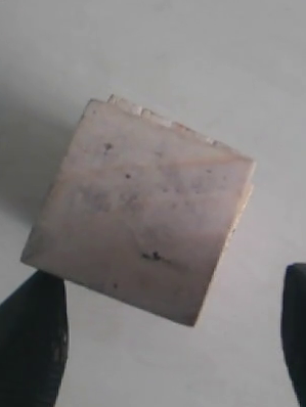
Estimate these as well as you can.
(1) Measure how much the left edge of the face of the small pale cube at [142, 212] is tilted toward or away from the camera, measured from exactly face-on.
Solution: 1° away from the camera
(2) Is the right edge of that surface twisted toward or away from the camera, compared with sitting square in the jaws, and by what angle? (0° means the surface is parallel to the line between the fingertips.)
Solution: 1° away from the camera
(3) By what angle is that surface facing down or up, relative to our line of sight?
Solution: 2° up
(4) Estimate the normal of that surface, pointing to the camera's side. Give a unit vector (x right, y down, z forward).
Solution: (0.00, -0.05, -1.00)
